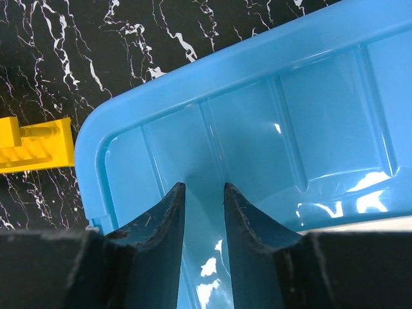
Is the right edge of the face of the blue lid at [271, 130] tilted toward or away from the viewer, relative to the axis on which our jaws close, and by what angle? 17° toward the viewer
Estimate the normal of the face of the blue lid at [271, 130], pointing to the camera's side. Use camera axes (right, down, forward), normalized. x=-0.30, y=0.16, z=-0.94
